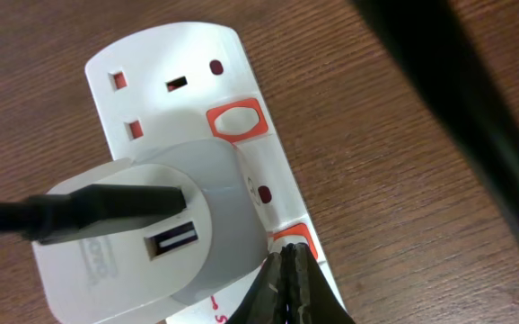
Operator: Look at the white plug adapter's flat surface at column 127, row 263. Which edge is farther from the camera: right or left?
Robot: left
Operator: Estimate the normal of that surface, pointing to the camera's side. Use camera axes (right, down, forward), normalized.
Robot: [-0.16, -0.10, -0.98]
